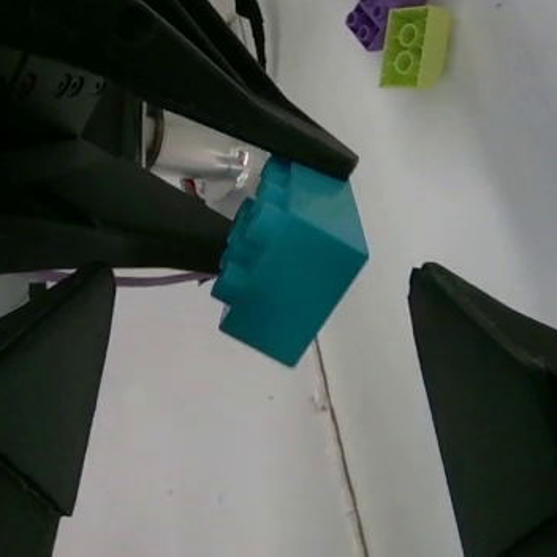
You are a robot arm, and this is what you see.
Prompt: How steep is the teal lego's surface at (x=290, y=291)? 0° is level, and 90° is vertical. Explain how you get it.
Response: Normal (right, down, forward): x=-0.09, y=0.41, z=-0.91
Up: x=-0.77, y=0.02, z=-0.63
Result: 50 degrees

